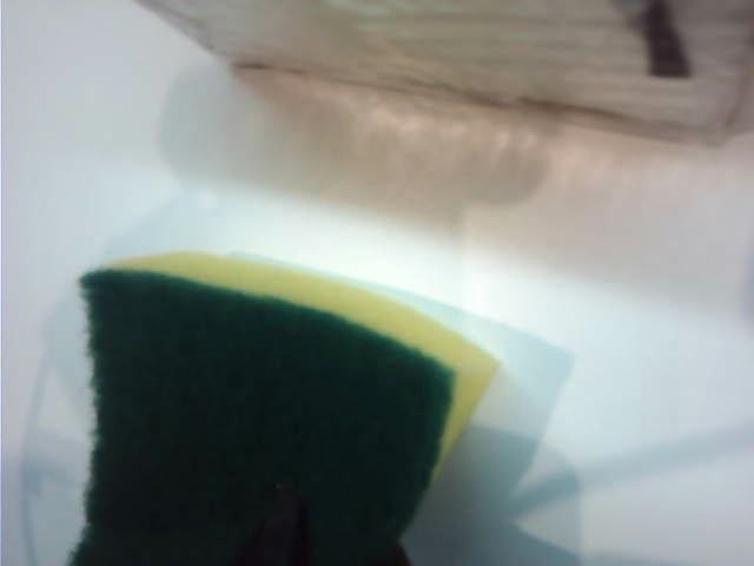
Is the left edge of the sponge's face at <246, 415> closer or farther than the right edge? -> farther
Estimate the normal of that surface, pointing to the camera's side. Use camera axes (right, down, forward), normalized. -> x=-0.46, y=0.02, z=-0.89
